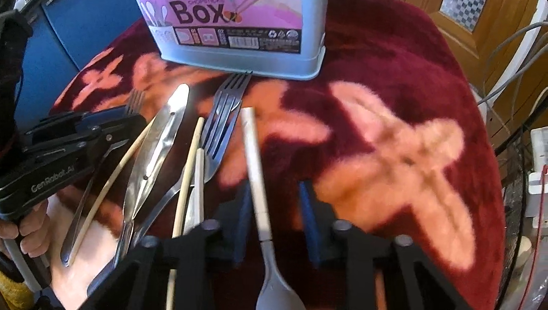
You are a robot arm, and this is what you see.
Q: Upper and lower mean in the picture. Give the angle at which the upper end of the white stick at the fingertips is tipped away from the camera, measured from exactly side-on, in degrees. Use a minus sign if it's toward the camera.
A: 27
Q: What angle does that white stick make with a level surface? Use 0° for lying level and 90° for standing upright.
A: 1 deg
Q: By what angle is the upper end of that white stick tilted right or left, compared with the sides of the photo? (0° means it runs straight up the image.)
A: 9 deg left
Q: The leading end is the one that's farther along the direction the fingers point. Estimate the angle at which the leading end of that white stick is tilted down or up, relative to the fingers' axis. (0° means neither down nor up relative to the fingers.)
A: 40 deg up
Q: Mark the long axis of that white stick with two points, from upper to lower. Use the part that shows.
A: (246, 107) and (266, 240)
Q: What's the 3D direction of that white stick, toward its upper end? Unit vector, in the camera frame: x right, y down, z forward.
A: [-0.18, -0.86, 0.48]
